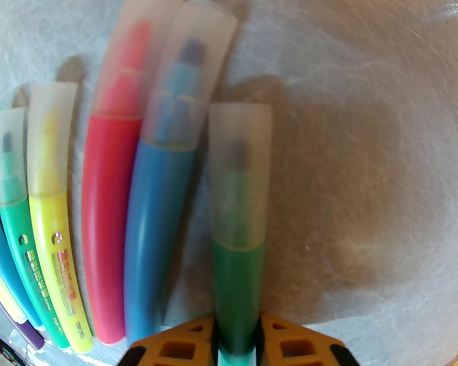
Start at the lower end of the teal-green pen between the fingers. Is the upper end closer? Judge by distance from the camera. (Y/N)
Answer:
Y
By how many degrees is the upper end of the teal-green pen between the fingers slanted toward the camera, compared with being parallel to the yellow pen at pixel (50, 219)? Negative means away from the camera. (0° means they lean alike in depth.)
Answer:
5
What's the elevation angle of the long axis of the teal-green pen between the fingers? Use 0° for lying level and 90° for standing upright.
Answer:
1 degree
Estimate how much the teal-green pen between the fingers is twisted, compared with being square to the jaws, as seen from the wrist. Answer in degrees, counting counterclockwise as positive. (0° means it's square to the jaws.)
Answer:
-2
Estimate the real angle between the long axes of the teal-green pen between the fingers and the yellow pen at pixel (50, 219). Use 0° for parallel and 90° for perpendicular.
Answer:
11 degrees
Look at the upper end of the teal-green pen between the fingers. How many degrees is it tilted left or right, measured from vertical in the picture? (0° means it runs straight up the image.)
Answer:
2 degrees right
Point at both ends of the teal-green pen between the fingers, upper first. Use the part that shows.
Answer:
(244, 103) and (233, 365)
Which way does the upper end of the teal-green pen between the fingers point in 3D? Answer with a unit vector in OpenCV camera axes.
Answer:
(0.02, -0.96, -0.29)
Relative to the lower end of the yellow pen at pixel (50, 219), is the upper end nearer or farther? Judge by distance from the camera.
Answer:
nearer
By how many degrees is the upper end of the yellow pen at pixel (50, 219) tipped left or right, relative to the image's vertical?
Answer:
6 degrees left
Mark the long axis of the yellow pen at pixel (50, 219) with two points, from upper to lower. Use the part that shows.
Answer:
(58, 82) and (84, 352)
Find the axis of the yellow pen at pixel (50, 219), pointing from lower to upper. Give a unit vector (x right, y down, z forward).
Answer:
(0.19, -0.96, -0.22)
